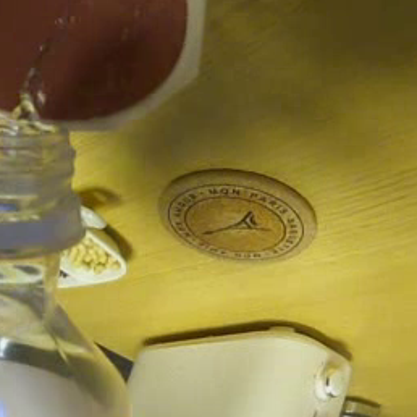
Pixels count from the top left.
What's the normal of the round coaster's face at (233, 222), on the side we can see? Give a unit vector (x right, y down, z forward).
[-0.17, 0.80, -0.57]
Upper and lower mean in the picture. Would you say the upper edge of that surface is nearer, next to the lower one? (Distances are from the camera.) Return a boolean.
True
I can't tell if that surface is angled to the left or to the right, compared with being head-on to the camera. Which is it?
Left.
